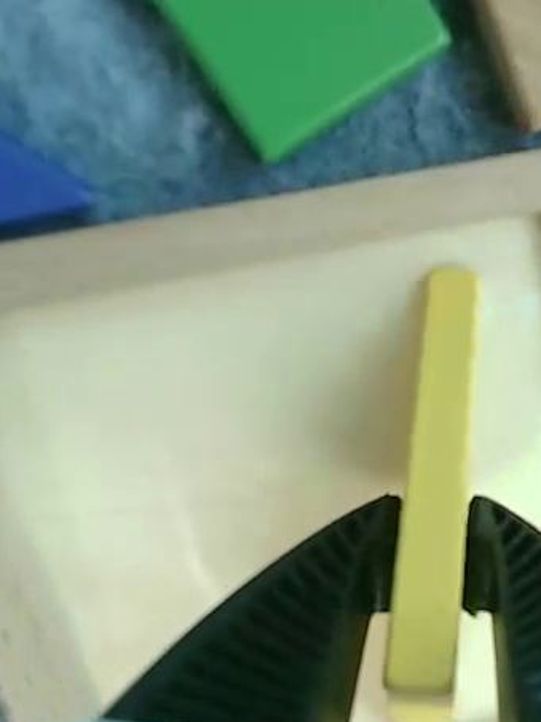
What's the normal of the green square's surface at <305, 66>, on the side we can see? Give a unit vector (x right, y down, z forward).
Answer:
(-0.03, 0.20, -0.98)
